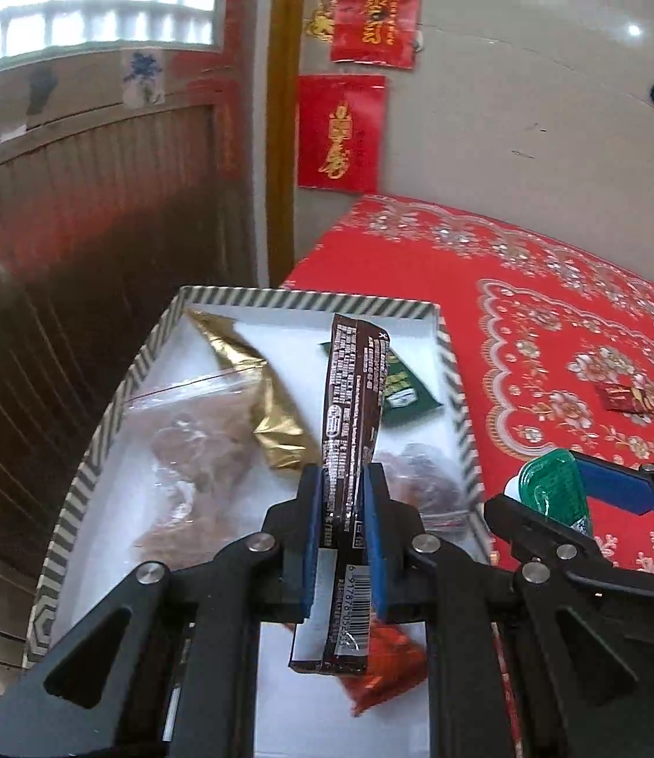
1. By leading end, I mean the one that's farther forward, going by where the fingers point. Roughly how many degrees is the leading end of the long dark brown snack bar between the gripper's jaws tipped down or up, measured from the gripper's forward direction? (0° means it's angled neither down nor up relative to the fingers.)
up by 44 degrees
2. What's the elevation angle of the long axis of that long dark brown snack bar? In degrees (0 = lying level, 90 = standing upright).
13 degrees
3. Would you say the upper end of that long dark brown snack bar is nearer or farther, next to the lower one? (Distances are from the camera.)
farther
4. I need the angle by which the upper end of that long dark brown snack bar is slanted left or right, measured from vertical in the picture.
right by 3 degrees
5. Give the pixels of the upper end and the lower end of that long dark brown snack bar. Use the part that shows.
(355, 316) and (334, 674)
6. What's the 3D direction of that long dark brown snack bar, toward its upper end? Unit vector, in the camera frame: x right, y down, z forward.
x=0.08, y=-0.85, z=0.53
